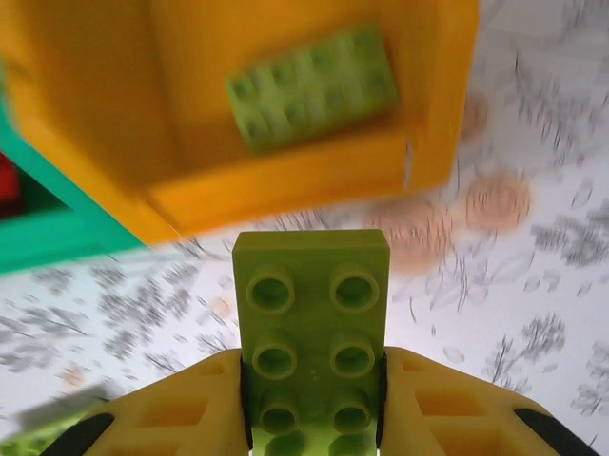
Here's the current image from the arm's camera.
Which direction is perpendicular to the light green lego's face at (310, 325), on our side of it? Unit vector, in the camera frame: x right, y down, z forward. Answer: x=-0.01, y=0.25, z=-0.97
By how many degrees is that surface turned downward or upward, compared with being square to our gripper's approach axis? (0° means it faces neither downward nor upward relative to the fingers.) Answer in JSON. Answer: {"direction": "up", "degrees": 11}
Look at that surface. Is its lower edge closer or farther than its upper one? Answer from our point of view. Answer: farther
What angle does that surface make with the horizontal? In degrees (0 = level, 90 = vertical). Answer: 10°
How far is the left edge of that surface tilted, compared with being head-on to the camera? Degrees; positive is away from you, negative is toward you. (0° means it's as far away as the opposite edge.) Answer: 0
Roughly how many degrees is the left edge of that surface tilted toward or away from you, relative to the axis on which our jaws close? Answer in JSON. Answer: {"direction": "none", "degrees": 0}
